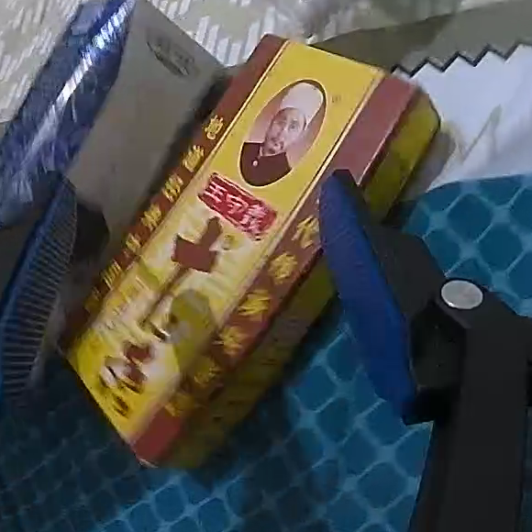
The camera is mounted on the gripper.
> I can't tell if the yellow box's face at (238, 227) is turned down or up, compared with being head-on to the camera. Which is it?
up
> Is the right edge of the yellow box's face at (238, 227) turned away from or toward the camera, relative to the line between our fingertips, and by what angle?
toward by 35 deg
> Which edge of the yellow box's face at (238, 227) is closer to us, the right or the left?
right
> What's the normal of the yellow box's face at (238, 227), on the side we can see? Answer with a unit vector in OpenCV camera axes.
x=-0.47, y=-0.23, z=-0.85
